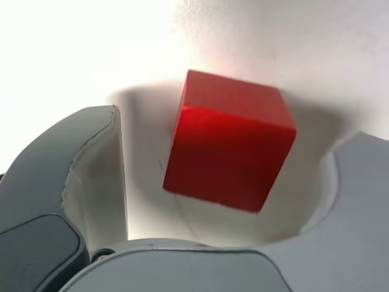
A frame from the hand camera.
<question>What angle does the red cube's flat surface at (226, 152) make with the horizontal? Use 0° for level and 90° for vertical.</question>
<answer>5°</answer>
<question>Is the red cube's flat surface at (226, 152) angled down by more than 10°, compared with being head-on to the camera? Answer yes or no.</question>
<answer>yes</answer>
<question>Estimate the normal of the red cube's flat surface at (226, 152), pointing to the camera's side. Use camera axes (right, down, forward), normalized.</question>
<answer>[-0.06, 0.43, -0.90]</answer>
